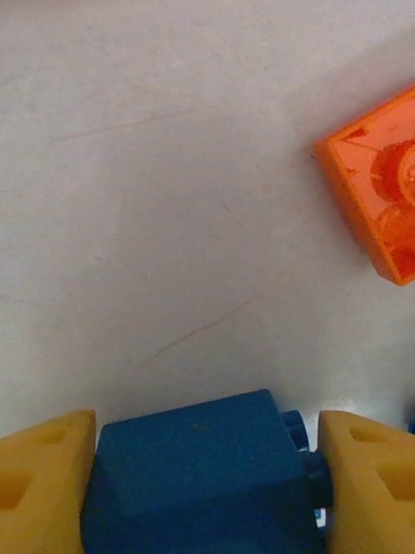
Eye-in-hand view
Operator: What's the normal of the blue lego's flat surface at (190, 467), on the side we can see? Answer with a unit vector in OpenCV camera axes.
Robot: [-0.15, -0.96, -0.25]
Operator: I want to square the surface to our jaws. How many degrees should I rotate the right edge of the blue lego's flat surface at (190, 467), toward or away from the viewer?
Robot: Turn it away from the viewer by 8°.
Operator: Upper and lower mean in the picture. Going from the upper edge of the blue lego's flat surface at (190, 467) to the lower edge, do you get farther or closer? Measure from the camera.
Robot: Closer.
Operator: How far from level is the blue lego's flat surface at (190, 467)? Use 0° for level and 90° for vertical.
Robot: 88°.
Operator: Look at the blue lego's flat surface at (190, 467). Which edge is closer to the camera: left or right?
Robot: Right.
